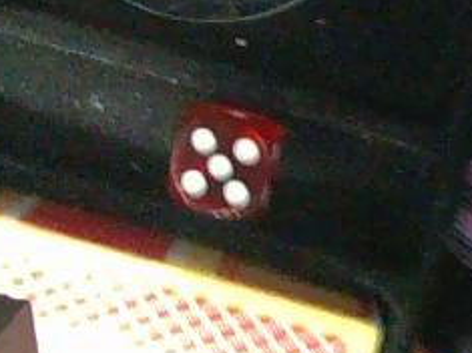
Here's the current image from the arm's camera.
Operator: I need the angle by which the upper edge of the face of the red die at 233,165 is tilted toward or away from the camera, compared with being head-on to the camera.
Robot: toward by 6 degrees
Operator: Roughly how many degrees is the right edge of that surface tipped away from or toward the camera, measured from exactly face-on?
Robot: toward by 7 degrees
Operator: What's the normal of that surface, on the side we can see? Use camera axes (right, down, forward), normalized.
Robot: [-0.11, 0.11, -0.99]
